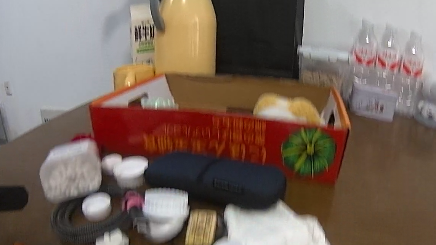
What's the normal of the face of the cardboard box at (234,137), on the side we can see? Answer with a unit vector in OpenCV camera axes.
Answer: [-0.29, 0.36, -0.89]
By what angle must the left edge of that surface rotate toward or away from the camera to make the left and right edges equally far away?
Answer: Turn it 15 deg toward the camera
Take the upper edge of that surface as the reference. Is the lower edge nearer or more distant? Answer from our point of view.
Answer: More distant
